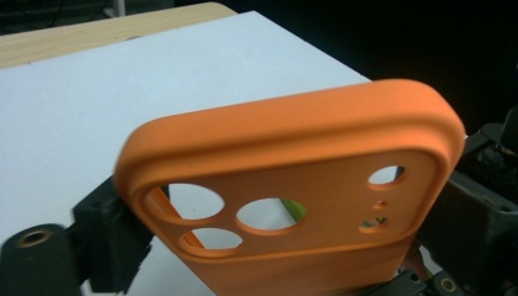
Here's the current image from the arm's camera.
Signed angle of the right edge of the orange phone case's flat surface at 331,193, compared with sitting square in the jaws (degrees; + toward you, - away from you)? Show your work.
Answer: Normal (right, down, forward): (0.01, 0.69, -0.72)
Line between the fingertips: (1.00, 0.00, 0.01)
Result: 0
